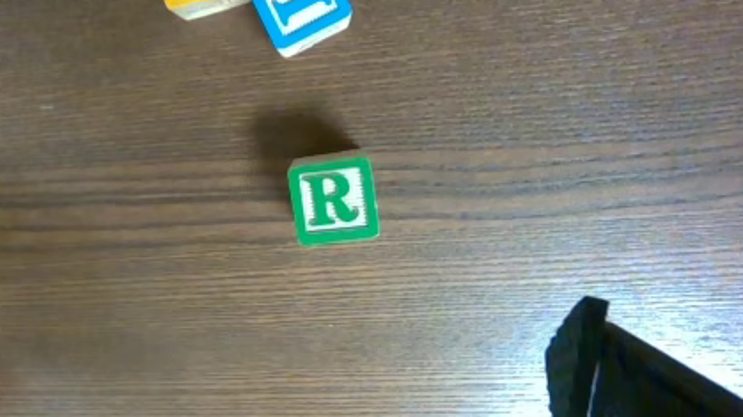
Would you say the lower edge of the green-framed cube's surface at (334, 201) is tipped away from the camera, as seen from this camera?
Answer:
Yes.
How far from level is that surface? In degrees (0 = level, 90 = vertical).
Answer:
1°.
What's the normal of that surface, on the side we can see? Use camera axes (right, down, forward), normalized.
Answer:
x=0.07, y=0.19, z=-0.98
